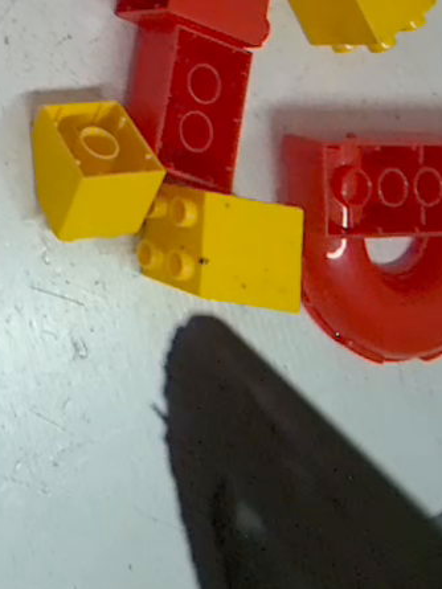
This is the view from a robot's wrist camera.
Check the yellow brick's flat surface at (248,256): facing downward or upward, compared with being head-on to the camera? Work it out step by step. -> Normal (right, down, forward): x=0.61, y=0.17, z=-0.78
Result: downward
